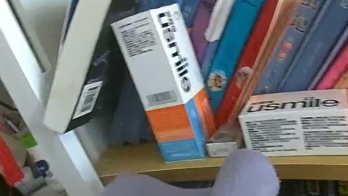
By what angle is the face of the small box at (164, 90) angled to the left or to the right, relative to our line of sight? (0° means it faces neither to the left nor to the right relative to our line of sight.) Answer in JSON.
{"direction": "left", "degrees": 22}
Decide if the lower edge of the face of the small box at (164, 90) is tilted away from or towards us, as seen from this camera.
Away.
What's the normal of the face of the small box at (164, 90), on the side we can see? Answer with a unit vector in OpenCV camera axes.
x=-0.34, y=0.34, z=-0.88
